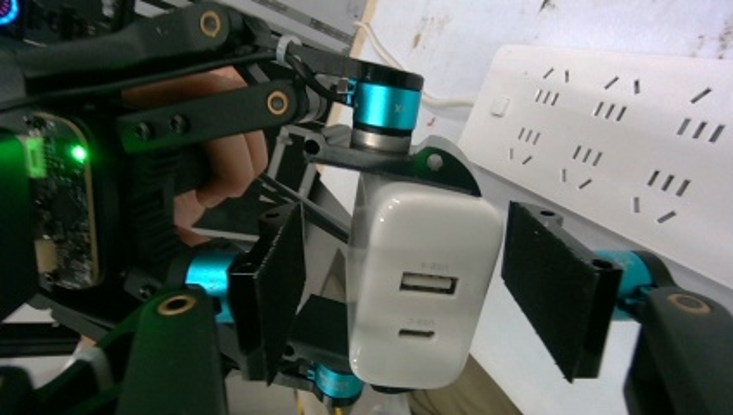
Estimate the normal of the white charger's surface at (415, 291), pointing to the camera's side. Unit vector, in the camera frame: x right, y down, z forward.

x=0.02, y=0.32, z=-0.95

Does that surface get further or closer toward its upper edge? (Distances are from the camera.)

Closer.

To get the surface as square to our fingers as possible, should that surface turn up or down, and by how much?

Turn it up by 1 degree.

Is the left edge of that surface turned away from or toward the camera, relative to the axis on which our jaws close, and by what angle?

Toward by 1 degree.

